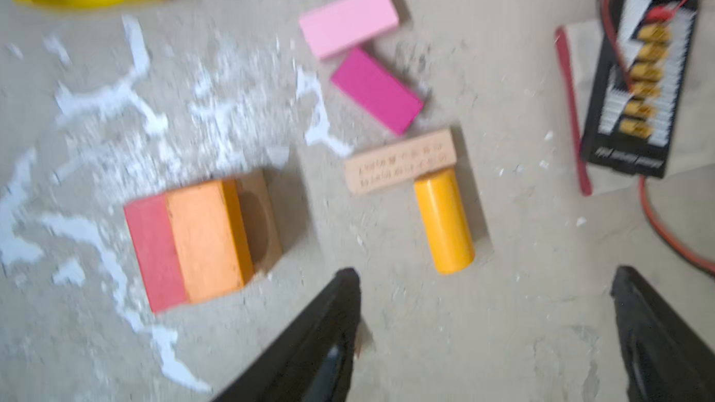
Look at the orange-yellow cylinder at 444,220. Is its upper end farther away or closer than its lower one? closer
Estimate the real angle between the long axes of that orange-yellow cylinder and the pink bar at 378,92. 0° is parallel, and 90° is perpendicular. 35°
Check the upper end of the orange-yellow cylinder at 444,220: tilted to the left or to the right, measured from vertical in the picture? left
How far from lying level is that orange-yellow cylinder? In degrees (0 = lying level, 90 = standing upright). 1°
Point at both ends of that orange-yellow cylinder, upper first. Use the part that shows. 433,172 and 457,271
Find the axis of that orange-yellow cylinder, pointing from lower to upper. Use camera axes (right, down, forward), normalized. x=-0.29, y=-0.94, z=-0.20
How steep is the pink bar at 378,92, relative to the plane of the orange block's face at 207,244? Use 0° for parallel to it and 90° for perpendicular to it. 1°
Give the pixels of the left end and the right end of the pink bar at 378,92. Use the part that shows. 342,60 and 411,122
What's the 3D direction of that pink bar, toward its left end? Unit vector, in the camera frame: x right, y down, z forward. x=-0.77, y=-0.63, z=-0.05
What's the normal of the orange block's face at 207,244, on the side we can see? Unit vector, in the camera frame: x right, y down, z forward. x=-0.17, y=0.25, z=-0.95
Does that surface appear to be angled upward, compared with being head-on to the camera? nope
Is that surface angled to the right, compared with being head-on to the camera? nope
